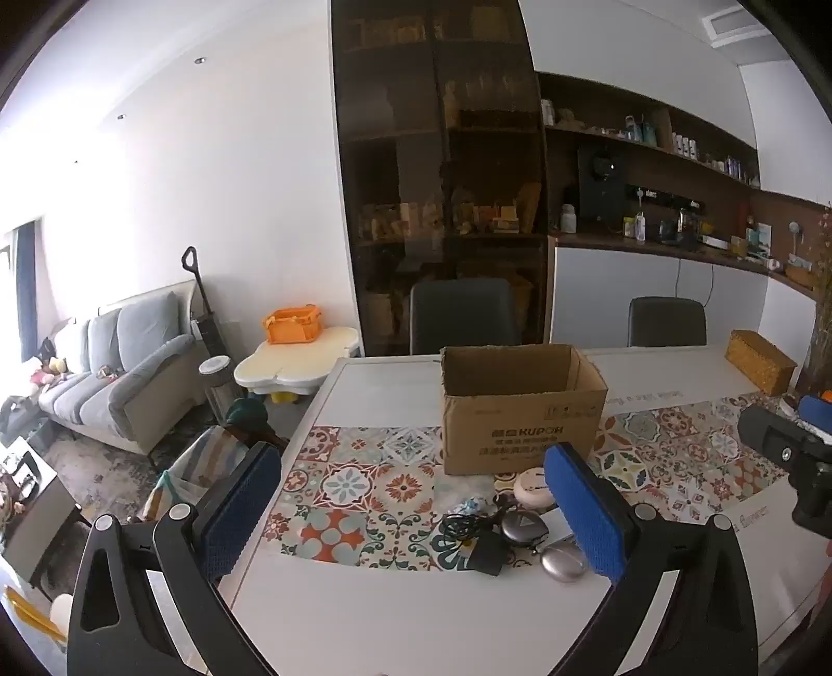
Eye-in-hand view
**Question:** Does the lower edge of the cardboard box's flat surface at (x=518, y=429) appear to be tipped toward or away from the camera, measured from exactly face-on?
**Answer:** away

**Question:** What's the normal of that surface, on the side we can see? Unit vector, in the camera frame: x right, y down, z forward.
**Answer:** x=-0.09, y=0.41, z=-0.91

